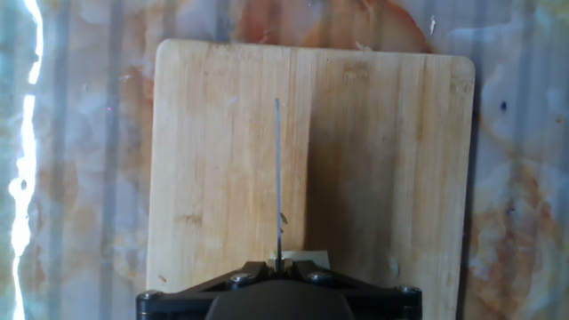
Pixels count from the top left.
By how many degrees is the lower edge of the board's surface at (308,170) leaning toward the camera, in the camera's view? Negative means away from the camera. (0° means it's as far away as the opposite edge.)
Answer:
-5
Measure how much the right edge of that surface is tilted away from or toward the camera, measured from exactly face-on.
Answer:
6 degrees away from the camera.
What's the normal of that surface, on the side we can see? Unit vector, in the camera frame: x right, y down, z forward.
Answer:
[0.04, 0.06, -1.00]
